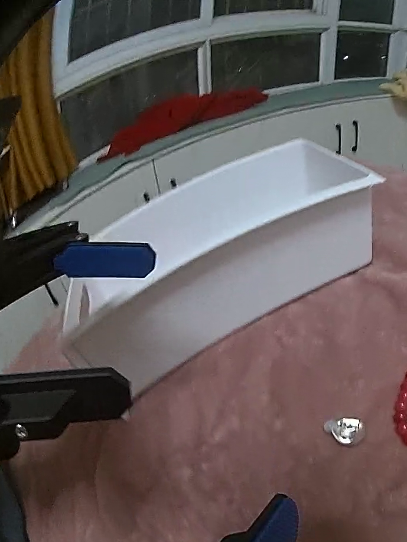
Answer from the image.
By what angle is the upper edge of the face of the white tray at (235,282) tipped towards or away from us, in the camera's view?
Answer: 34 deg towards
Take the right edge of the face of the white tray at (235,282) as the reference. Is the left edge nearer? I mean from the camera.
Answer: Yes
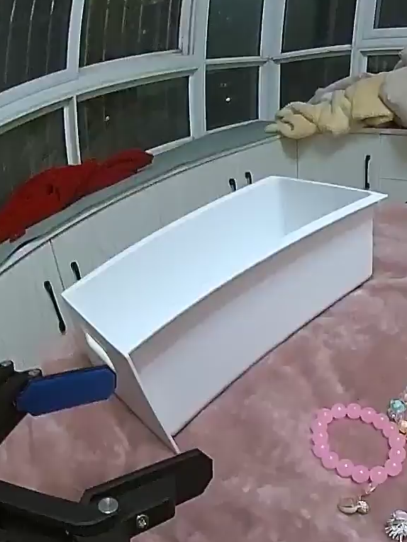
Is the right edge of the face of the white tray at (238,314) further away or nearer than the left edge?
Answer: Further away
